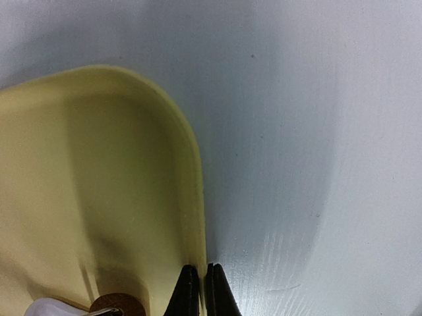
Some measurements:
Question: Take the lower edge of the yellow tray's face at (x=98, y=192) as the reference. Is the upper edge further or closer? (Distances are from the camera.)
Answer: closer

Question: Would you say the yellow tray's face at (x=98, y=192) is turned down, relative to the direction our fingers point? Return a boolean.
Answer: false

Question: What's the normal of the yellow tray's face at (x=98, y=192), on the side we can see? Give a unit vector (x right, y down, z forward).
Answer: x=0.03, y=0.26, z=-0.96

